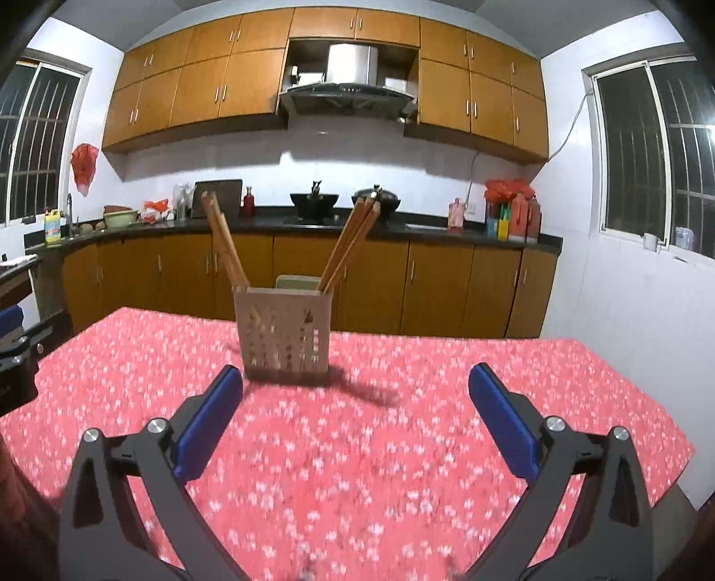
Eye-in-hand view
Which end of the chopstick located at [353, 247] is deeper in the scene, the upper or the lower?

the lower end

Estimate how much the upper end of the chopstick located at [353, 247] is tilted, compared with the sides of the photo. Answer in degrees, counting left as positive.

-32

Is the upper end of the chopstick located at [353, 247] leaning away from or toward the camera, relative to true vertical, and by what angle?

15 deg toward the camera

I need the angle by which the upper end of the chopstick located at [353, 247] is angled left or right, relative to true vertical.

26 deg right

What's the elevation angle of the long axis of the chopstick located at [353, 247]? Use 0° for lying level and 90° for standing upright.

61 deg

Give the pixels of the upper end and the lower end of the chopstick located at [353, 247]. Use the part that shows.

[381, 203] and [325, 292]

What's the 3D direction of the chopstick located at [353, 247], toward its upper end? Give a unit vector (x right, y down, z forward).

[0.50, -0.73, -0.46]

